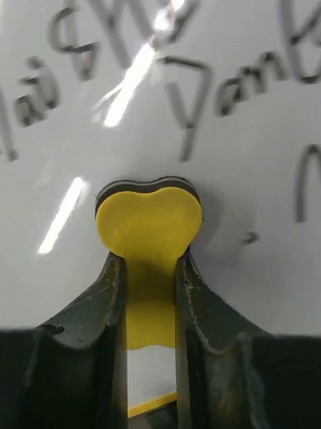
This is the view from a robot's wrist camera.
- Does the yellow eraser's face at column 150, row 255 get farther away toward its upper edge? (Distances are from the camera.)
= no
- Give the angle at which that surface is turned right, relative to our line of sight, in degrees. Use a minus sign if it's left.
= 3
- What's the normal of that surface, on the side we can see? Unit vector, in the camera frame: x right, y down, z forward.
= [0.07, 0.34, -0.94]
